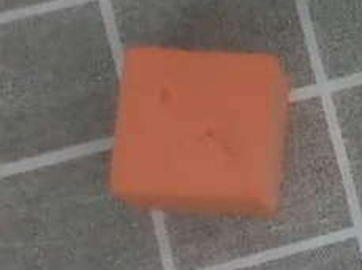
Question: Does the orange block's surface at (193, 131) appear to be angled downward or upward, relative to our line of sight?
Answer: up

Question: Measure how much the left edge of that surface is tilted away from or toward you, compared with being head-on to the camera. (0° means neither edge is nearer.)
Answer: 6° away

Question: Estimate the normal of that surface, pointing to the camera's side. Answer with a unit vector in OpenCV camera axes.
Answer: x=-0.11, y=-0.20, z=-0.97

